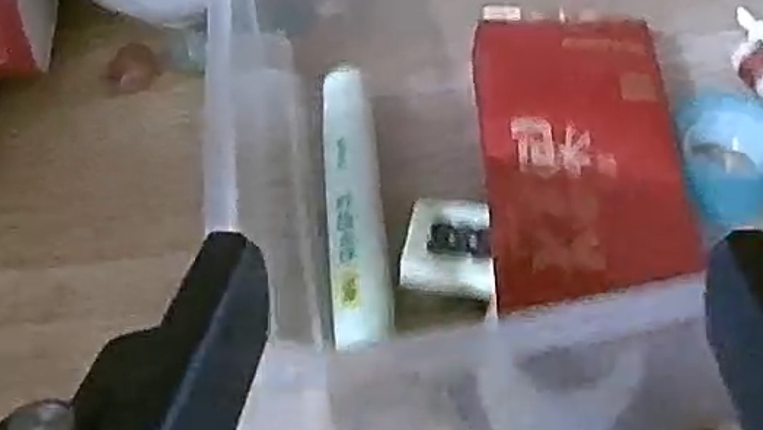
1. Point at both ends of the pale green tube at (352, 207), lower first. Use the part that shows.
(365, 348) and (343, 66)
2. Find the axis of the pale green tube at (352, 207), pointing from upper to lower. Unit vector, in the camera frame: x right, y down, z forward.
[0.08, 0.73, -0.67]
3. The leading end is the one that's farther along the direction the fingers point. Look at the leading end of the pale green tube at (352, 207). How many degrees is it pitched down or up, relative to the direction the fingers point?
up by 20°
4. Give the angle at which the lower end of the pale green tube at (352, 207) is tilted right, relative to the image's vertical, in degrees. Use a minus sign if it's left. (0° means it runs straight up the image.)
4
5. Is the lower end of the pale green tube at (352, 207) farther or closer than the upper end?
closer
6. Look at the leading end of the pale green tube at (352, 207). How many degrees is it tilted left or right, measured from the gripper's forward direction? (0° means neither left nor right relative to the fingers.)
left by 10°
